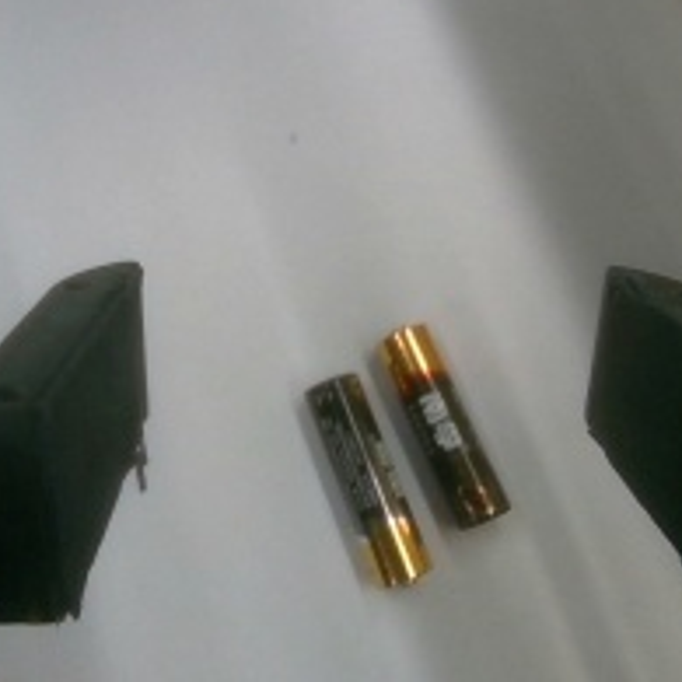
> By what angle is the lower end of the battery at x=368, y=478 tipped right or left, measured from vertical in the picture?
right by 21°
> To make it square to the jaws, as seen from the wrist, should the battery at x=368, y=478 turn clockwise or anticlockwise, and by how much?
turn it clockwise by 25°
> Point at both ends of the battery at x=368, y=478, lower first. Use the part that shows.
x=409, y=584 and x=329, y=379
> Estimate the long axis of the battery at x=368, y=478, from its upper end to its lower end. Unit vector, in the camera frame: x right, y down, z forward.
x=0.37, y=0.92, z=-0.15
